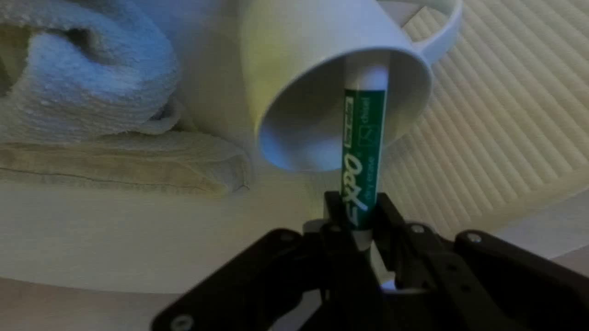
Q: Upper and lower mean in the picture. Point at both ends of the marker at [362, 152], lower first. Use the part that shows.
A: [356, 250] and [368, 50]
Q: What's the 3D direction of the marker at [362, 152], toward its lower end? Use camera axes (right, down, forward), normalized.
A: [0.05, 0.86, 0.51]
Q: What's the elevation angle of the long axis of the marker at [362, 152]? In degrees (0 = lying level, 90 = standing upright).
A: 27°
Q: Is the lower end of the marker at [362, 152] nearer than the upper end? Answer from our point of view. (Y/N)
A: N
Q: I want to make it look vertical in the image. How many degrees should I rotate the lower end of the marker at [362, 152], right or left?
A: Turn it 3° right
